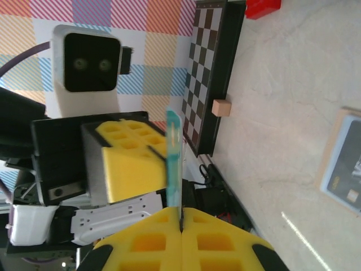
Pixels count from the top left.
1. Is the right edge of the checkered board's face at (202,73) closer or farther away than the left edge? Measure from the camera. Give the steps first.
Normal (right, down, forward): (-0.96, 0.02, -0.30)
Result: closer
